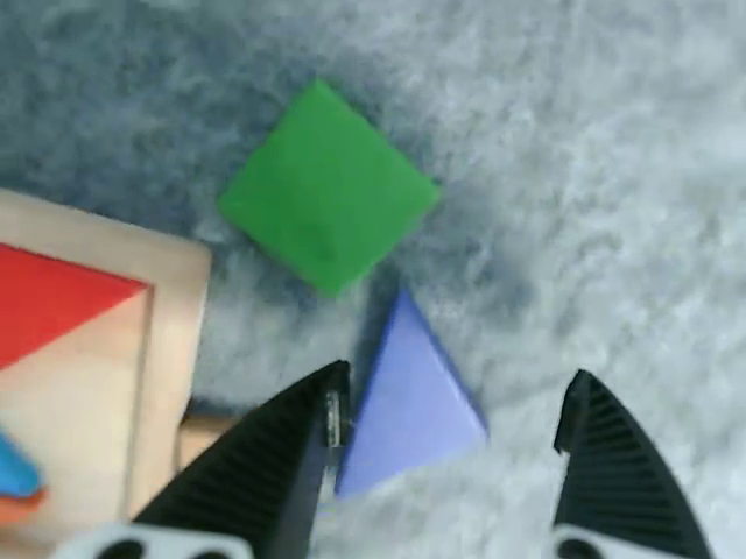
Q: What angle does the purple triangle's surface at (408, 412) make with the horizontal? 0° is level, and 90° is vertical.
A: 1°.
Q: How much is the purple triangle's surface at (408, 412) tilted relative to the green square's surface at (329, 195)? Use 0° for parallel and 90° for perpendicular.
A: 1°.
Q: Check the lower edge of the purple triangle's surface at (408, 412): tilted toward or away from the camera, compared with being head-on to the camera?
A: Away.
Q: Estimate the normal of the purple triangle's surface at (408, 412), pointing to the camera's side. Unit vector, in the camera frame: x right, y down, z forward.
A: [-0.03, 0.35, -0.93]
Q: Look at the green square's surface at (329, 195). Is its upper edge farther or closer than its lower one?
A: Closer.
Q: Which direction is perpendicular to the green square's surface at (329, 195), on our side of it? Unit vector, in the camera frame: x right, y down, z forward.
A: [-0.03, 0.33, -0.94]
